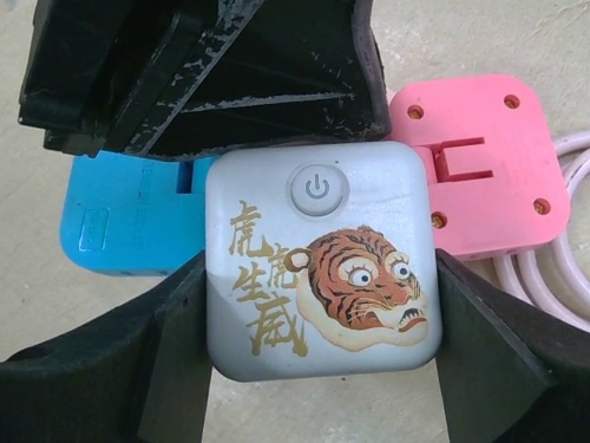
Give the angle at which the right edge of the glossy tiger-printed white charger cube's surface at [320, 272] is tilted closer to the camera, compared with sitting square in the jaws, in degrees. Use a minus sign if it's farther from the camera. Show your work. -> Normal (right, down, forward): [-0.01, -0.12, -0.99]
Line between the fingertips: [1.00, 0.00, -0.07]
Result: -3
